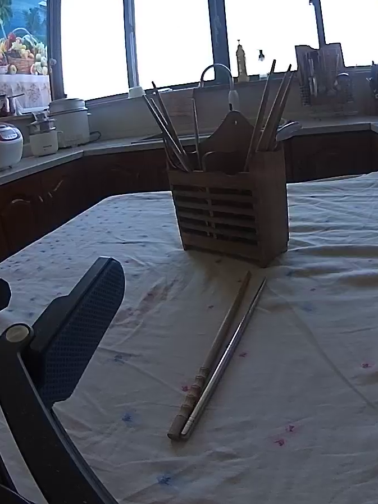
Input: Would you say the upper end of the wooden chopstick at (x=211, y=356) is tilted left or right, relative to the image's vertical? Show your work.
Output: Ends: upper (x=250, y=271); lower (x=171, y=439)
Result: Right.
